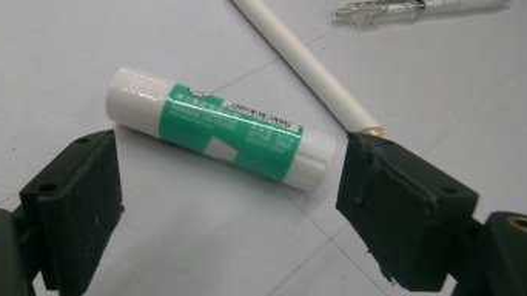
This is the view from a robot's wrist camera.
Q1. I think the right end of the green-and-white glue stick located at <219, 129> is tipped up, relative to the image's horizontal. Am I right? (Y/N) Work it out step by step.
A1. Ends: right <328, 168>; left <107, 90>
Result: N

